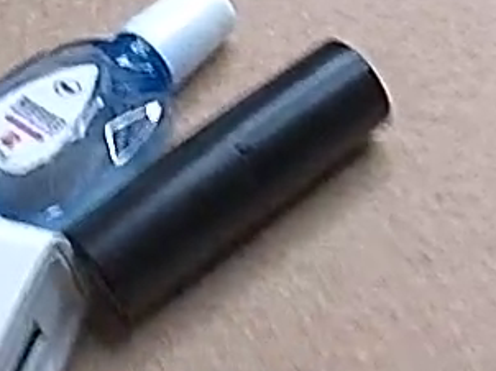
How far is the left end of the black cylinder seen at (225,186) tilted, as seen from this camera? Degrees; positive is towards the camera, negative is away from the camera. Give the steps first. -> Ends: left (76,307); right (376,70)
Axis, right to left (right, down, forward): x=-0.75, y=0.60, z=-0.29
Result: 16
